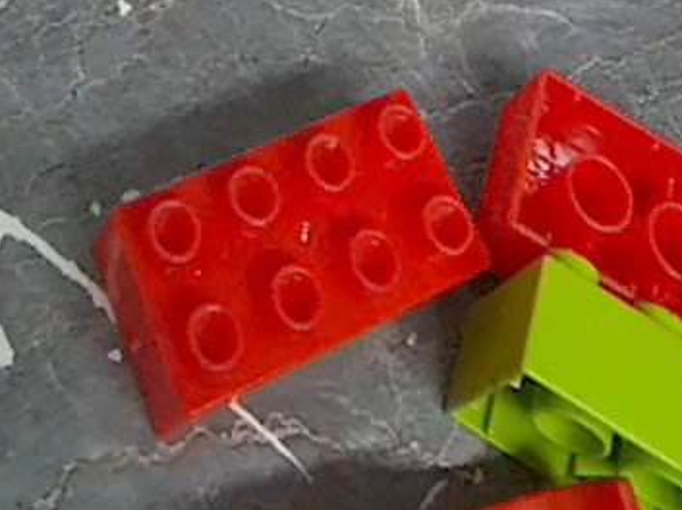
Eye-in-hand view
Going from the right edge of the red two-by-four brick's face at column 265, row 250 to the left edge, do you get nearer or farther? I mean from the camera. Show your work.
Normal (right, down, forward): [0.35, -0.27, -0.90]
Result: Nearer
